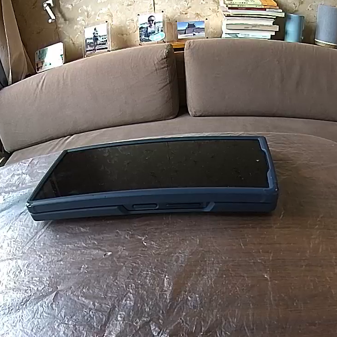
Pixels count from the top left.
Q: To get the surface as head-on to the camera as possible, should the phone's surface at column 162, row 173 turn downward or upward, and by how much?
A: Turn it 55° downward
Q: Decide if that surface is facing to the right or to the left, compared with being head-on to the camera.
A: To the left
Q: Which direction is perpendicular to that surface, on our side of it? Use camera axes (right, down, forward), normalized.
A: [-0.14, -0.82, -0.55]
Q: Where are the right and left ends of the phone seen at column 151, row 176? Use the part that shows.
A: column 279, row 174 and column 25, row 192
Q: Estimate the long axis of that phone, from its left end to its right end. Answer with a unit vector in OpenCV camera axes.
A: [0.98, -0.05, -0.17]
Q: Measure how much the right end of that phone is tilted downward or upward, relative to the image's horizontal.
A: 4° upward
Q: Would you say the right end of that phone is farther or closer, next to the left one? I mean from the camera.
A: Closer
